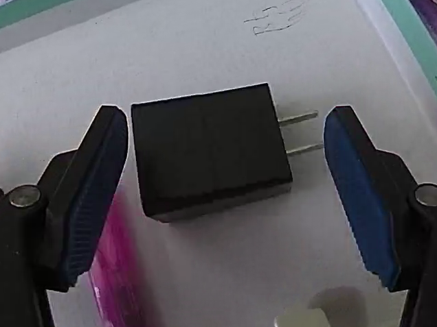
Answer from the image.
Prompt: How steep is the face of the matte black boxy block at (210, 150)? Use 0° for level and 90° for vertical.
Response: 6°

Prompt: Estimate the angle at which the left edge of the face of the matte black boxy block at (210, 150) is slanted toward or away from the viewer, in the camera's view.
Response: Away by 5°

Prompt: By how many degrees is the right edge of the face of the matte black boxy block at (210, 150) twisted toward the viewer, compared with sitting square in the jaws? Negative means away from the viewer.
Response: 3

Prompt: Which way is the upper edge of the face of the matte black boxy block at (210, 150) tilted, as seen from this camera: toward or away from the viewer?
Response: Away

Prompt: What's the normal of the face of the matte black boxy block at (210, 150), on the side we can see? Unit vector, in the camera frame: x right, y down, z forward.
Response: x=-0.06, y=-0.20, z=-0.98

